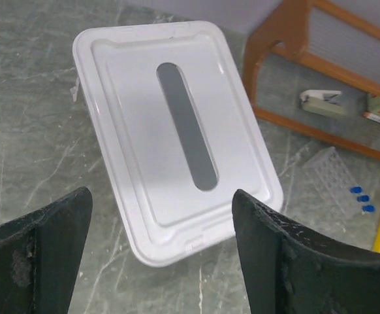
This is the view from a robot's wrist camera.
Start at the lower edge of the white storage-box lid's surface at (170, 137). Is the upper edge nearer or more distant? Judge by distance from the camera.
More distant.
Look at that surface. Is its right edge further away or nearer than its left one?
Further away.
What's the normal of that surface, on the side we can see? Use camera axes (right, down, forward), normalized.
x=0.37, y=-0.24, z=-0.90
